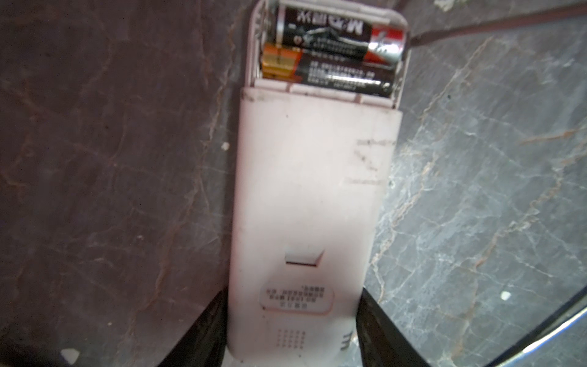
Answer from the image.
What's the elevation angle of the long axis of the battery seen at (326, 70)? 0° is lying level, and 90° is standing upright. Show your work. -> Ends: right (394, 84); left (261, 56)
Axis, left to right (right, down, forward): x=0.98, y=0.15, z=0.08
Up: x=0.04, y=0.23, z=-0.97
Result: 1°
